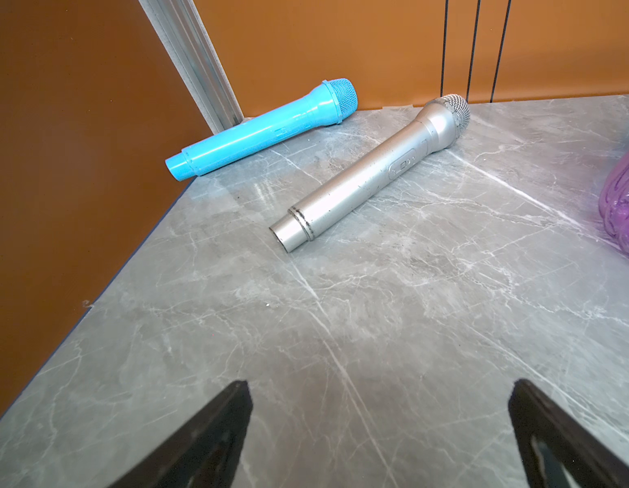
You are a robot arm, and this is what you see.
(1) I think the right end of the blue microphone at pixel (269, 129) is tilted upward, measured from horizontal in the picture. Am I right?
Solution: yes
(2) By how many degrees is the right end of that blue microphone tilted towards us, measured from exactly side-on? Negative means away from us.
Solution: 0
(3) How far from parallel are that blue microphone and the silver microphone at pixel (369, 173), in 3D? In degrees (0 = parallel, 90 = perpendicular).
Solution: 14 degrees
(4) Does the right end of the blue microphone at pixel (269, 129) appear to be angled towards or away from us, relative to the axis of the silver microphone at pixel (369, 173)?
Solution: towards
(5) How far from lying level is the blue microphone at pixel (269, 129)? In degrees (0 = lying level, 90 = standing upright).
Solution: 4 degrees
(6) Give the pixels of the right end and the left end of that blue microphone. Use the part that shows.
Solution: (355, 91) and (170, 172)
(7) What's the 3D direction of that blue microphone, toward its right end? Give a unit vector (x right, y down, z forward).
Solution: x=0.89, y=-0.46, z=-0.03
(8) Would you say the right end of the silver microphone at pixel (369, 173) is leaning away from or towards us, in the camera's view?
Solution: away
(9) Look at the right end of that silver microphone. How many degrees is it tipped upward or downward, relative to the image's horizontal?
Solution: 37 degrees up
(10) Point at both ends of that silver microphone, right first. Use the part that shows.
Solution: (466, 100) and (279, 242)
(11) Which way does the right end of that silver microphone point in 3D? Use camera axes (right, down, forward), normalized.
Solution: x=0.78, y=-0.61, z=0.14
